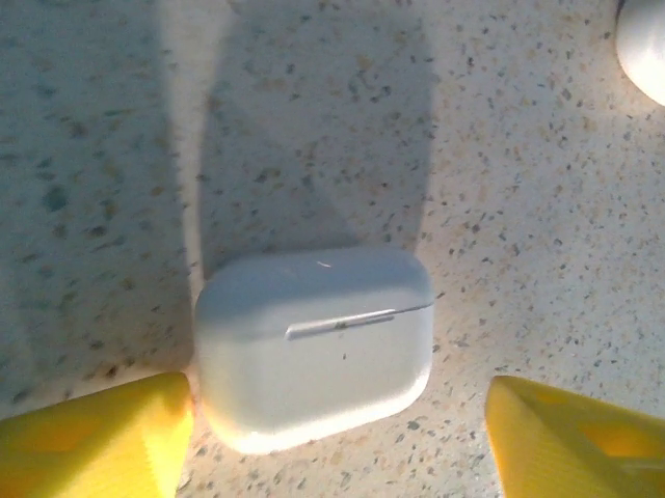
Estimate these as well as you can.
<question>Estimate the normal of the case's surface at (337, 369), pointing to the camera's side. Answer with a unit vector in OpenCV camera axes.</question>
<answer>[0.44, 0.14, -0.89]</answer>
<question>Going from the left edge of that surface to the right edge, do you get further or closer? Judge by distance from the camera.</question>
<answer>further</answer>
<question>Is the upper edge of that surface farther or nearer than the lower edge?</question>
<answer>nearer</answer>
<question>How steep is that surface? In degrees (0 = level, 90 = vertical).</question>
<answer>1 degree</answer>
